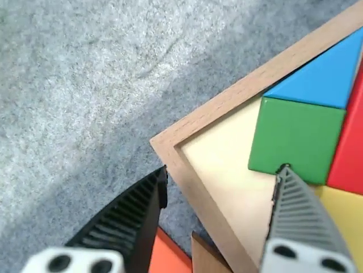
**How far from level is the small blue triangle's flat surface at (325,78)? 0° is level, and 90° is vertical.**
5 degrees.

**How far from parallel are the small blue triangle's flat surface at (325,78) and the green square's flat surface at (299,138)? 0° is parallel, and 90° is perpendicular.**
5 degrees.

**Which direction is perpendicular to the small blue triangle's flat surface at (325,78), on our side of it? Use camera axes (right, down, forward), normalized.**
x=-0.19, y=0.09, z=-0.98

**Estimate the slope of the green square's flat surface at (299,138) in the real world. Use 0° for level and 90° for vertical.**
1 degree.

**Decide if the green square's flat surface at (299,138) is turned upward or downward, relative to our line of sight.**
Downward.

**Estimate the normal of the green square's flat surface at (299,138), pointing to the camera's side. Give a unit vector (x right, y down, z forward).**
x=-0.21, y=0.17, z=-0.96

